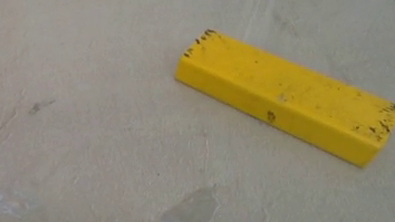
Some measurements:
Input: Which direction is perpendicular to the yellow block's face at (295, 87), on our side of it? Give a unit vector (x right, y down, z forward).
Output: x=0.19, y=-0.66, z=-0.72
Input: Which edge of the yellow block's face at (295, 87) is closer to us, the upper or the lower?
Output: lower
